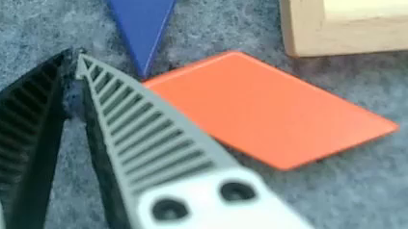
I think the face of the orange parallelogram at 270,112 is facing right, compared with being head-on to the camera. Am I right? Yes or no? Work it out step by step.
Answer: Normal (right, down, forward): (0.13, 0.16, -0.98)
Result: Yes
